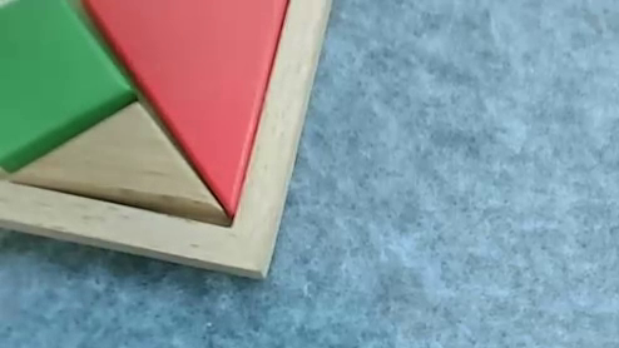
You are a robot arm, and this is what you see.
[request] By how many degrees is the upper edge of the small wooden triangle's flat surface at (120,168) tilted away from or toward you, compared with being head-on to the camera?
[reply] 22° away from me
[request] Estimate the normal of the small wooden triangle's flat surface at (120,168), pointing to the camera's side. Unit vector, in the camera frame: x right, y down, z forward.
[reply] [-0.05, -0.37, -0.93]
